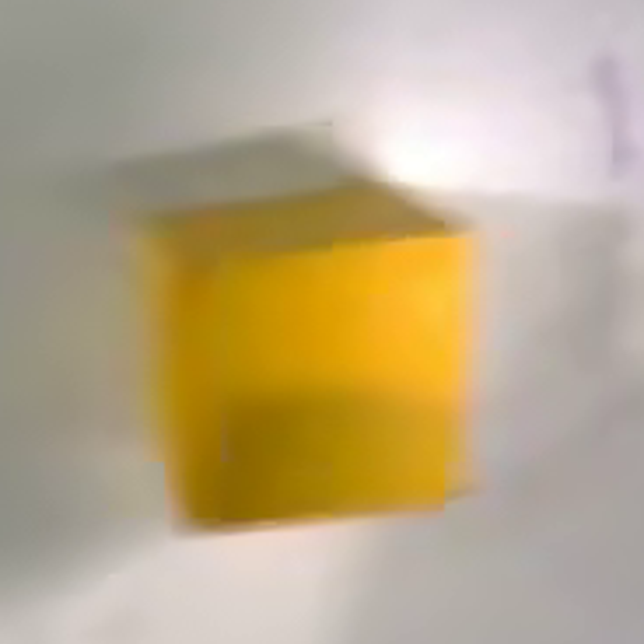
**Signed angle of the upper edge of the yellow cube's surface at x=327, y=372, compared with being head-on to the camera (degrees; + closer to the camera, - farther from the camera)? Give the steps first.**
Normal (right, down, forward): (0.23, 0.23, -0.95)
Result: 16

